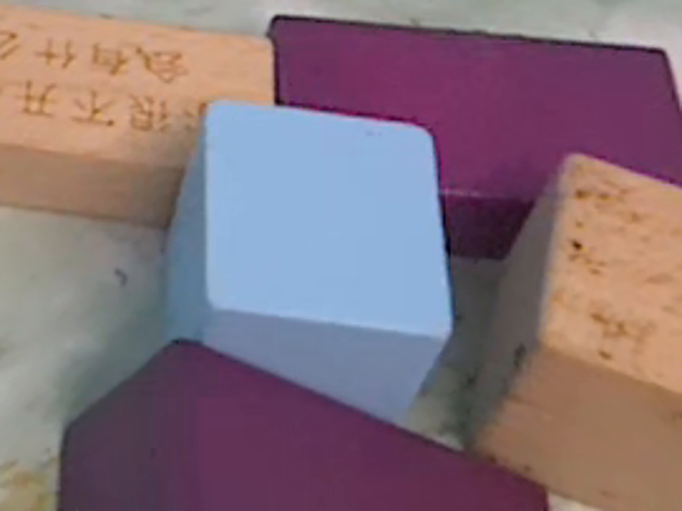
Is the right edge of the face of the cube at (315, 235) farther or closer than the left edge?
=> Farther
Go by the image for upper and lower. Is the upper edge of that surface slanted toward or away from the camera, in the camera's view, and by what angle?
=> 34 deg away
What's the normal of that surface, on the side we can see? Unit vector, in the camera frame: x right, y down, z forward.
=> (0.26, -0.53, -0.80)
